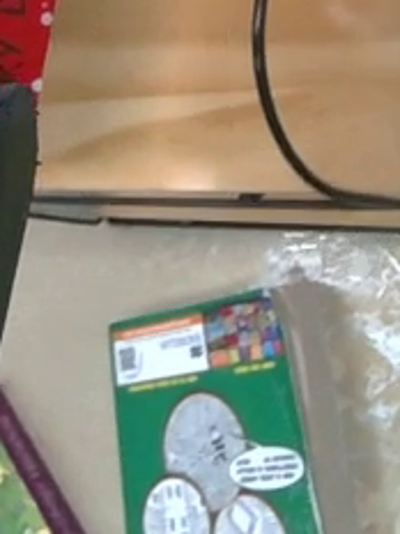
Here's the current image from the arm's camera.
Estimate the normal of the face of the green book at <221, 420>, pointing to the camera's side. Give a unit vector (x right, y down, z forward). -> x=-0.65, y=0.00, z=-0.76
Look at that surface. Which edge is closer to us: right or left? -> right
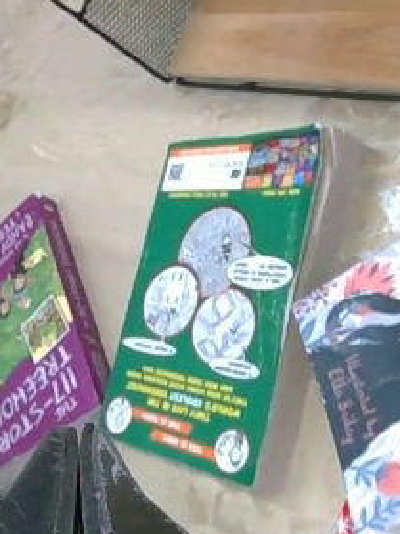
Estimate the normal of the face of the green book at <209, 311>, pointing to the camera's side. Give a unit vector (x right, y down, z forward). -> x=-0.65, y=-0.27, z=-0.71
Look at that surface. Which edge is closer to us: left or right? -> right
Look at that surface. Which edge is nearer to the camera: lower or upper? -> lower
